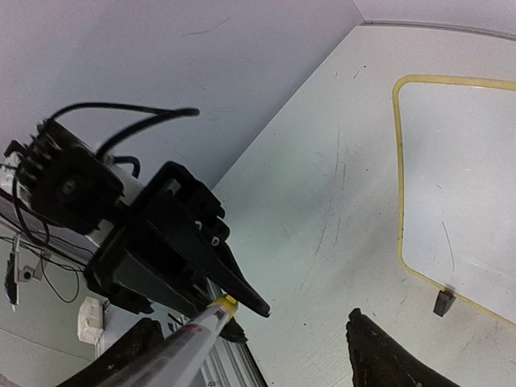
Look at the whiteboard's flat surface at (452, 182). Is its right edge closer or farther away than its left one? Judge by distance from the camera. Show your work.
Normal (right, down, forward): (-0.78, 0.48, -0.39)
Result: closer
